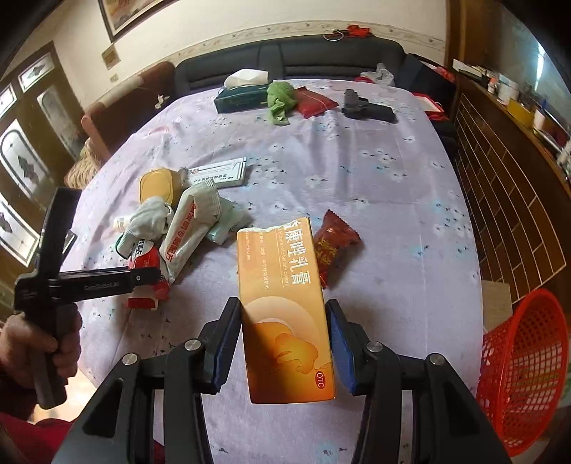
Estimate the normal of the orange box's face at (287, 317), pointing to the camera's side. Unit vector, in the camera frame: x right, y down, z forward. [-0.18, -0.39, -0.90]
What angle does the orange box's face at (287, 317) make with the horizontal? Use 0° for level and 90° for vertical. 12°
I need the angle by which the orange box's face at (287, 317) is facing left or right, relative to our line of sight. 10° left
